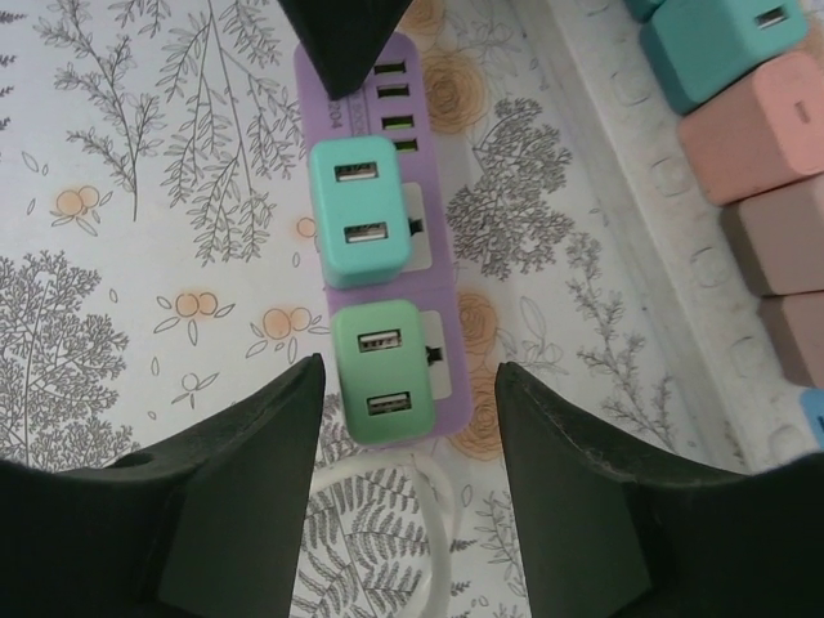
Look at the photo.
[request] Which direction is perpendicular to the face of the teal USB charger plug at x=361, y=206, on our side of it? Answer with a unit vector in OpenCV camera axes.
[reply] (0.19, -0.07, -0.98)
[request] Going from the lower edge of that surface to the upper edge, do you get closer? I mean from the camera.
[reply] No
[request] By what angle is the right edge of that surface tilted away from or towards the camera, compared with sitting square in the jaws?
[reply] Away by 11 degrees
